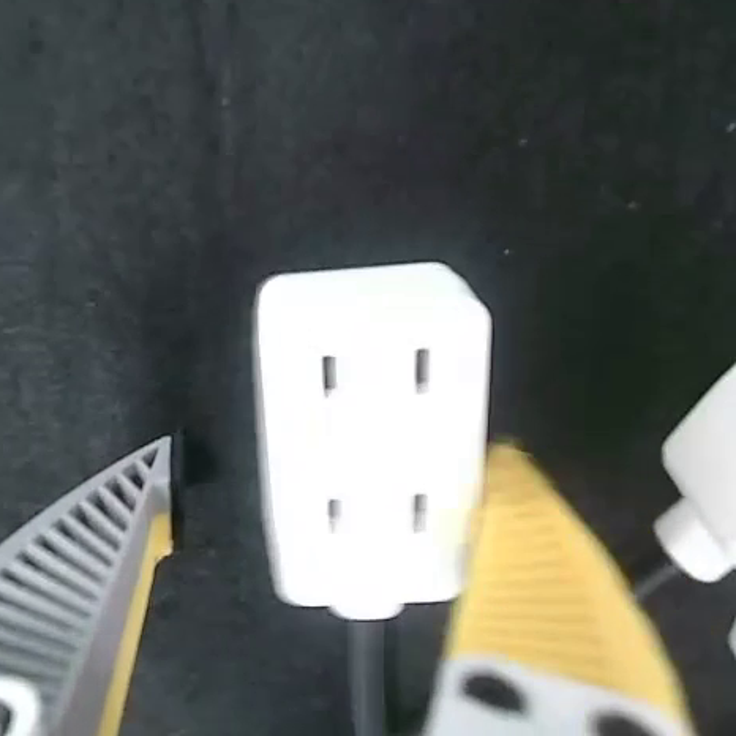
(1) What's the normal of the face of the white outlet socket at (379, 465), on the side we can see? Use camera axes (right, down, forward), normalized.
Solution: [0.12, 0.41, -0.90]
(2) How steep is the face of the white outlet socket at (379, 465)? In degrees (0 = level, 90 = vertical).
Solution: 2°
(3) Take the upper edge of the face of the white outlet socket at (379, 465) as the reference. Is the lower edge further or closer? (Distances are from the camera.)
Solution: further
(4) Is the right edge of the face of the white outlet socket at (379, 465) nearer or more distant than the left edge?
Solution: more distant
